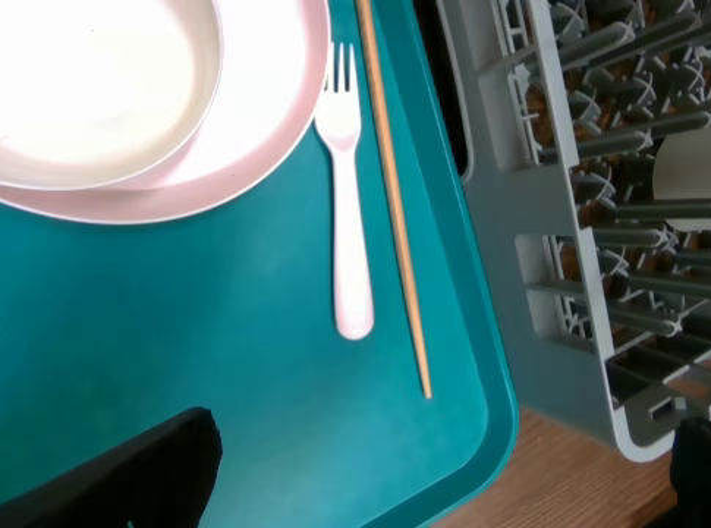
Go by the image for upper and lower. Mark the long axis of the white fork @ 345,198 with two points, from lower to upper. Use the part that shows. 356,339 and 334,44
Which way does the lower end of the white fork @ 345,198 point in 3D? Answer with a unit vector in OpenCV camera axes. (0.07, 0.99, 0.09)
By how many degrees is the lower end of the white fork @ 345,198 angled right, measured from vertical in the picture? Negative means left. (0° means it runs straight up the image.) 4
